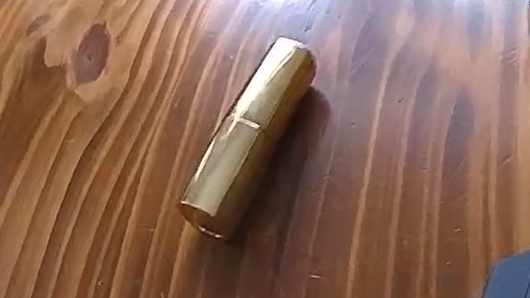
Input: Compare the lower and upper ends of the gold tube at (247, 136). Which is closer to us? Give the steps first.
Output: Ends: lower (199, 230); upper (302, 44)
Axis, upper to lower (right, down, forward): x=-0.45, y=0.78, z=-0.44
Result: lower
